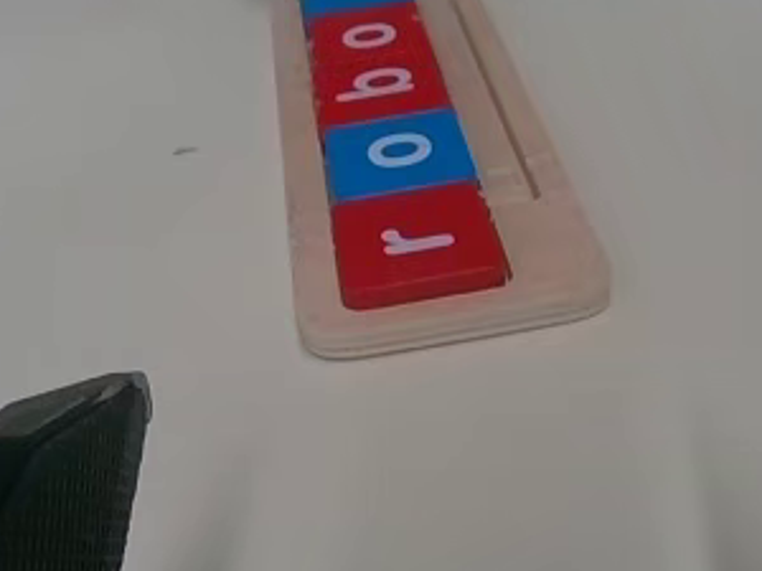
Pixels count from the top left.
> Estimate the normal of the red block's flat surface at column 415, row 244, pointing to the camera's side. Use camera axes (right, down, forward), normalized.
(-0.15, -0.71, -0.69)
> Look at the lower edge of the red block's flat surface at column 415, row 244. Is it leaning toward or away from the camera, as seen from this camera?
toward
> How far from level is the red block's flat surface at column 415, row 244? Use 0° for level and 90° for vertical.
3°
